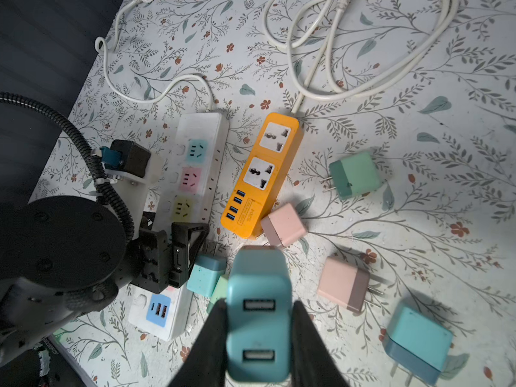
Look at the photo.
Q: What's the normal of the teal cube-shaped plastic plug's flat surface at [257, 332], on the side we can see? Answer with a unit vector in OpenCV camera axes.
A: [0.01, -0.03, -1.00]
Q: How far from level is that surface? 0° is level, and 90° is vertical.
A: 24 degrees
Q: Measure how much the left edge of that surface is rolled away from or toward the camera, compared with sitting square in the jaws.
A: 2 degrees toward the camera
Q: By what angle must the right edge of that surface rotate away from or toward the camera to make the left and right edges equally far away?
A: 0 degrees
